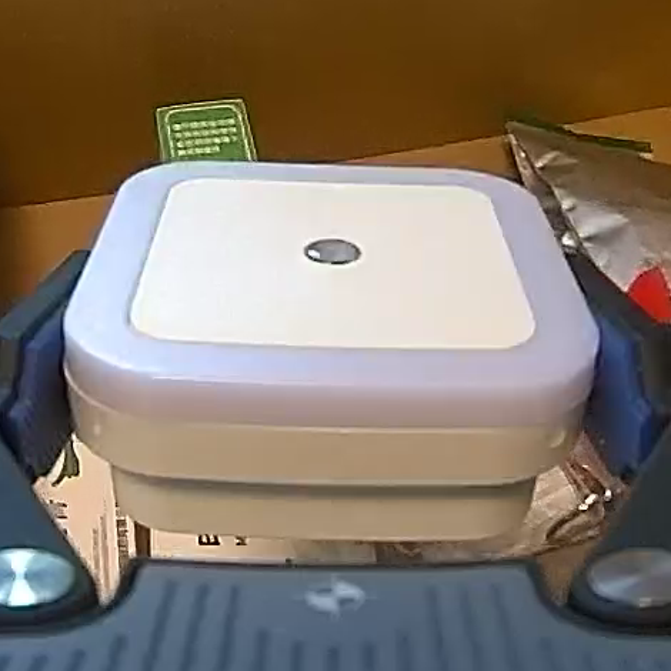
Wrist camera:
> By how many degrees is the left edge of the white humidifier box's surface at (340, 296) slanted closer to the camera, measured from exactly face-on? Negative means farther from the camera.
3
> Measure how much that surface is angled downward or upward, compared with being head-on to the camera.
up by 50 degrees
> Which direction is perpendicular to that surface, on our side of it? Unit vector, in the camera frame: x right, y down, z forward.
(0.03, -0.74, -0.68)
